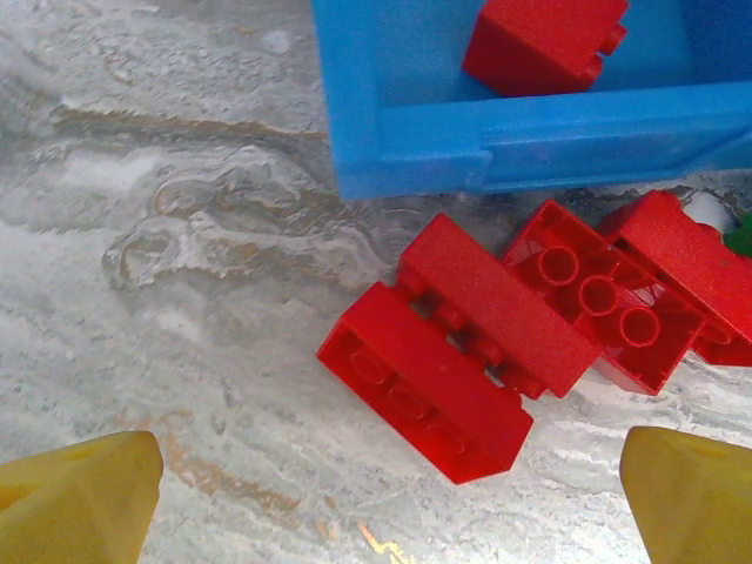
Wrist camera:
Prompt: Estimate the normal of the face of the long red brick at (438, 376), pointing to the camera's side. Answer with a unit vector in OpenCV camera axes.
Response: x=0.22, y=-0.36, z=-0.90

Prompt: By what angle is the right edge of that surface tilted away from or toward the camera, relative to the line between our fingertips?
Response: Away from the camera by 15 deg.

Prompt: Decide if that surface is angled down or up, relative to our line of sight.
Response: Up.

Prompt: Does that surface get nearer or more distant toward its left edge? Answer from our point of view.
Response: Nearer.

